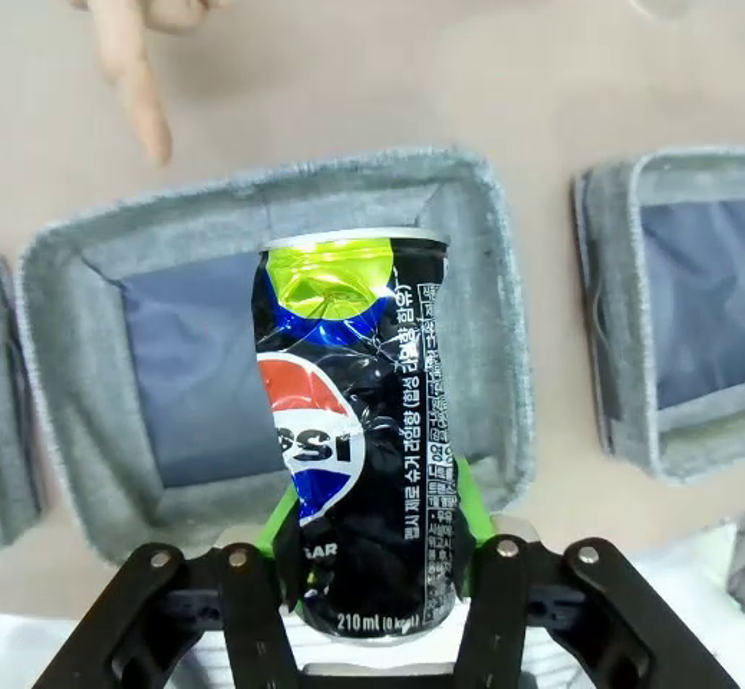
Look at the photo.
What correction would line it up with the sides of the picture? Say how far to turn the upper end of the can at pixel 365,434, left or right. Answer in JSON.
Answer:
{"turn": "right", "degrees": 6}
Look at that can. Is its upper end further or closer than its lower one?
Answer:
closer
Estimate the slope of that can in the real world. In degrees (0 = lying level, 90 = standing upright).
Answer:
1 degree
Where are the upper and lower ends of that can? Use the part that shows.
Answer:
344,230 and 385,638
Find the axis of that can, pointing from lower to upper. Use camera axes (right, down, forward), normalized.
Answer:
[-0.10, -0.99, -0.08]
